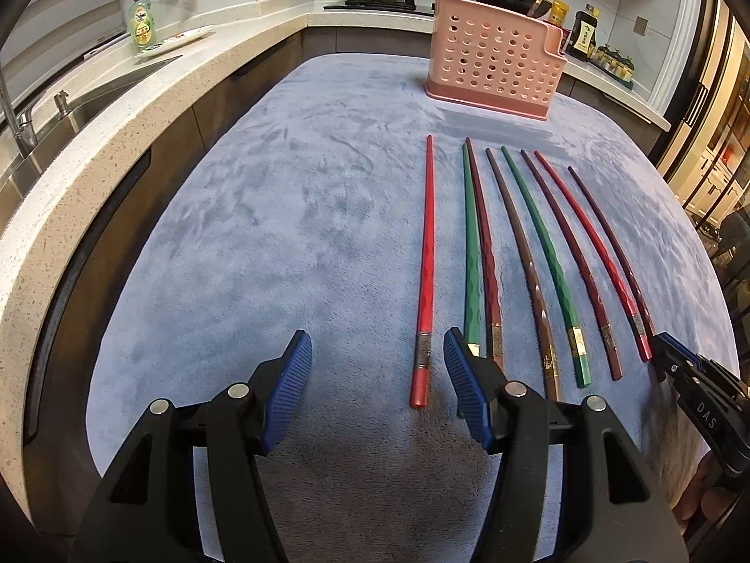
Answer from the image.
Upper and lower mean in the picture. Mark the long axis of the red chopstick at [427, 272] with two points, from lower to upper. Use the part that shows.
[418, 408] and [428, 135]
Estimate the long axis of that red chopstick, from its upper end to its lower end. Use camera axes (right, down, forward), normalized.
[-0.14, 0.85, -0.52]
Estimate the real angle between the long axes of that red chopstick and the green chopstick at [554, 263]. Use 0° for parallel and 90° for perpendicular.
6 degrees
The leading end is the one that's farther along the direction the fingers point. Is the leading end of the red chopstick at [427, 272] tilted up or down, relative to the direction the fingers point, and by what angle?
39 degrees up
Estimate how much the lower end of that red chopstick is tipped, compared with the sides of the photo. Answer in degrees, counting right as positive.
-2
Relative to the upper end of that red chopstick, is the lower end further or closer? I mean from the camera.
Closer
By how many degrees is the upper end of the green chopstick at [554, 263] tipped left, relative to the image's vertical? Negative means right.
19
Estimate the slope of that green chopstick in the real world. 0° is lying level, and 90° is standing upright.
1 degree
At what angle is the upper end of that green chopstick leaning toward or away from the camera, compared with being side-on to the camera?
36 degrees away
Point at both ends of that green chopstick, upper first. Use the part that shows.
[501, 146] and [585, 386]
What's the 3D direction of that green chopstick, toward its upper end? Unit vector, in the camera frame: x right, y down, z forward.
[0.04, -0.85, 0.53]
